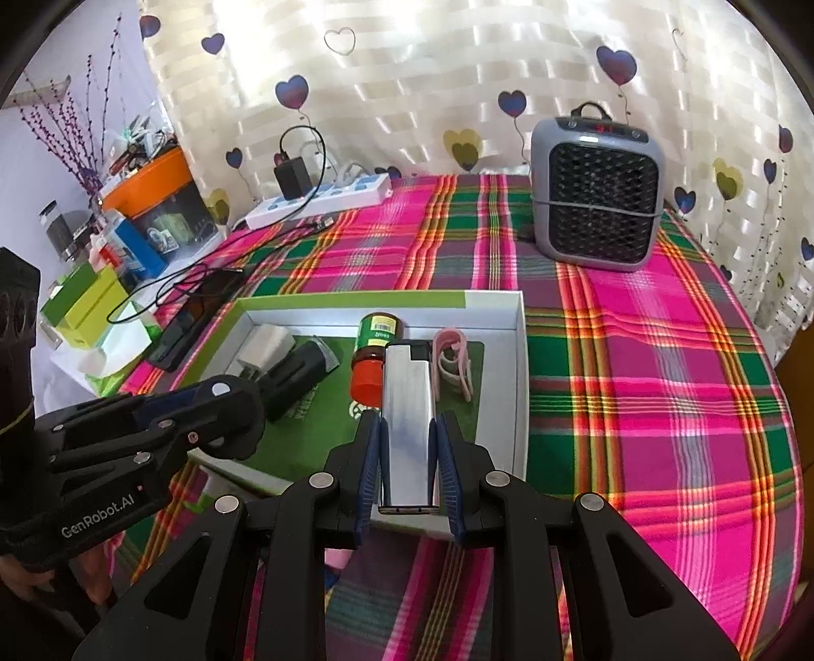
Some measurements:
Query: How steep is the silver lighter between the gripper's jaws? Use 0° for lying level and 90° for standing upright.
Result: 8°
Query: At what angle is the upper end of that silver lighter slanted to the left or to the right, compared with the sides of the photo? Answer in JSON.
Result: {"direction": "none", "degrees": 0}
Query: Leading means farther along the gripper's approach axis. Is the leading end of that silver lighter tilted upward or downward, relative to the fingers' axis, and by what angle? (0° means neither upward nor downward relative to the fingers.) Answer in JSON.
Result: {"direction": "up", "degrees": 41}
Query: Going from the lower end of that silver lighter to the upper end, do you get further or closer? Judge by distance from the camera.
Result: Further
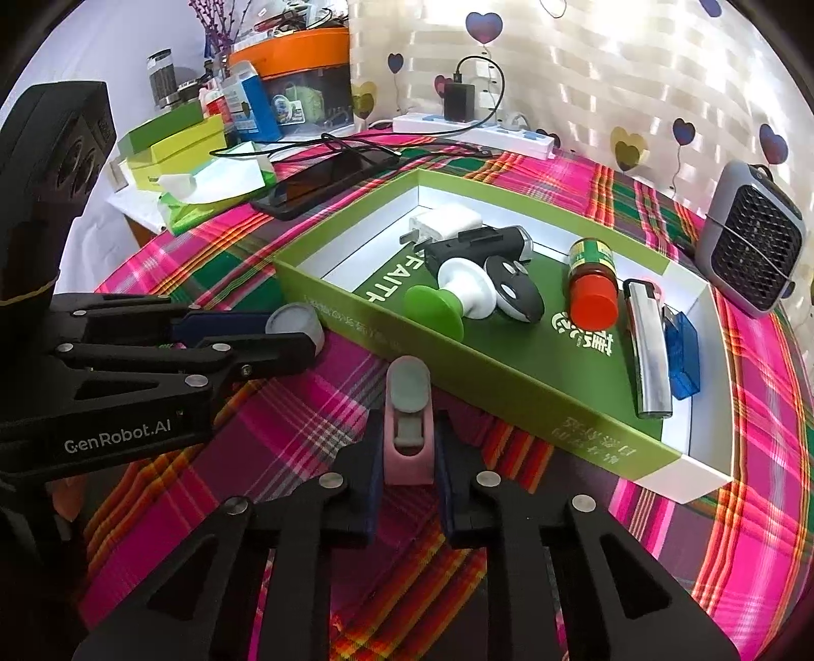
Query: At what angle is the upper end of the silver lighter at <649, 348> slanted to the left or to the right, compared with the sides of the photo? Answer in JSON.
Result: {"direction": "left", "degrees": 7}
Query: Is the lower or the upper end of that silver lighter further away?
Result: Upper
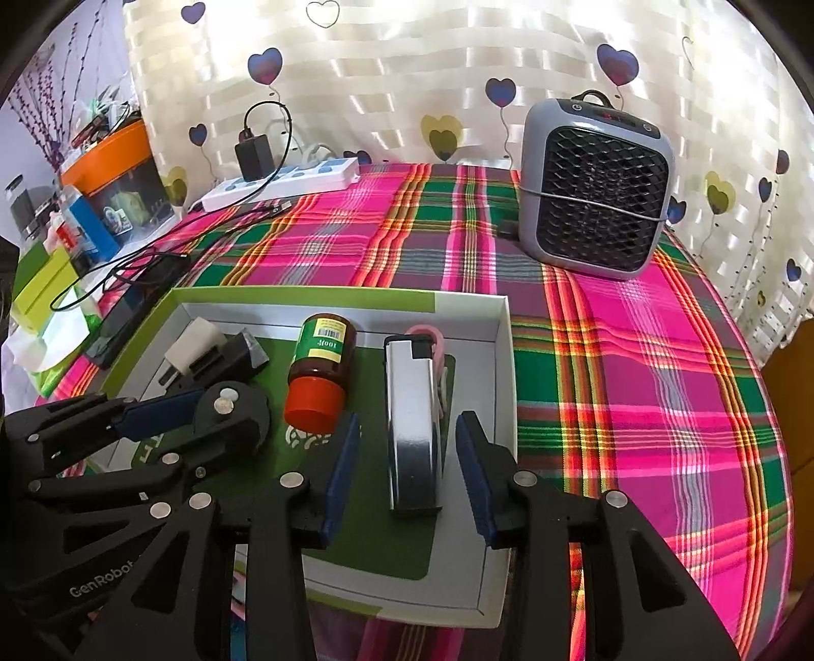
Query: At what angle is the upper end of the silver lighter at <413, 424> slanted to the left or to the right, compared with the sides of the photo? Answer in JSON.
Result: {"direction": "left", "degrees": 3}
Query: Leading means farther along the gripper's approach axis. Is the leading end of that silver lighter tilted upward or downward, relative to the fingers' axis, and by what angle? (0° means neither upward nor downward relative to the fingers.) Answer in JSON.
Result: {"direction": "up", "degrees": 53}
